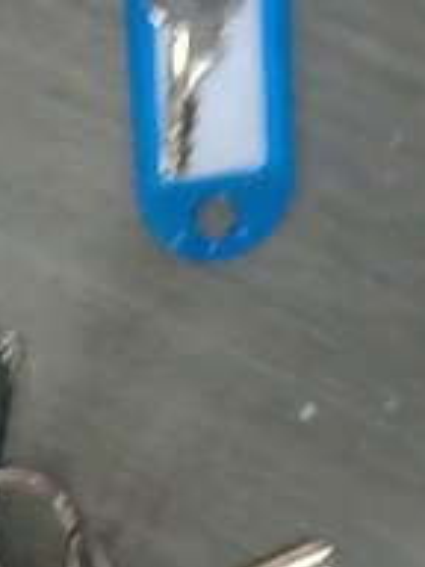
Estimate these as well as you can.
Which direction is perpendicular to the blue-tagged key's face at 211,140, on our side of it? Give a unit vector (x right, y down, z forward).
[-0.03, -0.02, -1.00]

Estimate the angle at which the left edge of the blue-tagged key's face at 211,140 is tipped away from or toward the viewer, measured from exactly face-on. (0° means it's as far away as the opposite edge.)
2 degrees away

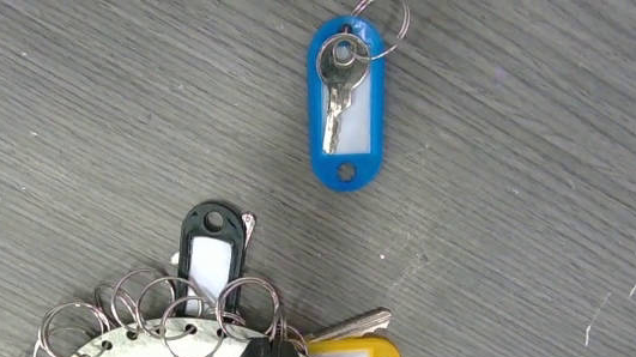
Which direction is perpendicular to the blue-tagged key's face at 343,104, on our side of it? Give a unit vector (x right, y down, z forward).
[0.00, 0.17, -0.99]

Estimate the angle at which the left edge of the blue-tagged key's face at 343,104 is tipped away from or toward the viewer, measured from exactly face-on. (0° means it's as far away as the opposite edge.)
3 degrees toward

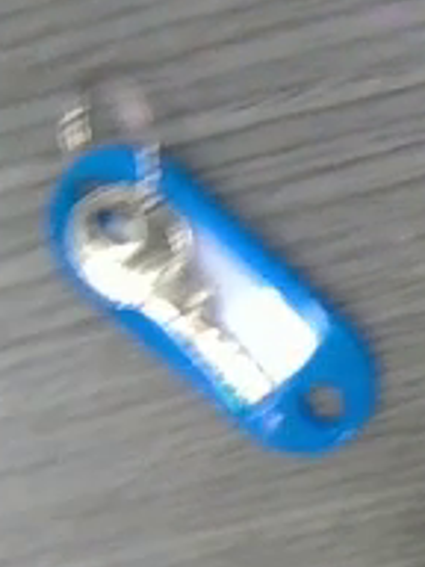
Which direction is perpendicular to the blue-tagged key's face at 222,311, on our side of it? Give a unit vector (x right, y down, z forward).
[-0.35, 0.15, -0.92]

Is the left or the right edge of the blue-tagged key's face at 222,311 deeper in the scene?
Left

